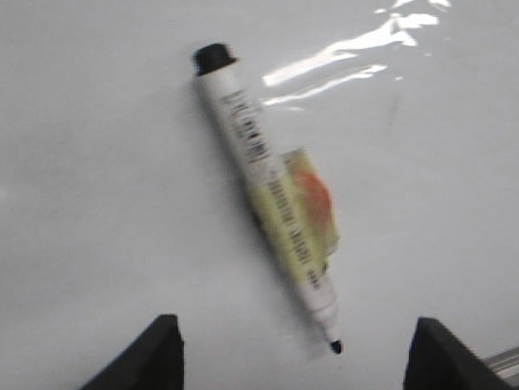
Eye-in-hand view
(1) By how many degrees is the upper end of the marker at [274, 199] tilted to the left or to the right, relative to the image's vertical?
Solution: To the left by 24 deg.
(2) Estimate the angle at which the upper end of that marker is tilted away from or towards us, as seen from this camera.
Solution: Towards us by 23 deg.
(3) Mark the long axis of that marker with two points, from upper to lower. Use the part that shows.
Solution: [207, 46] and [341, 352]
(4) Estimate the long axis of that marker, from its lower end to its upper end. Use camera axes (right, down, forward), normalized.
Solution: [-0.38, -0.86, -0.34]
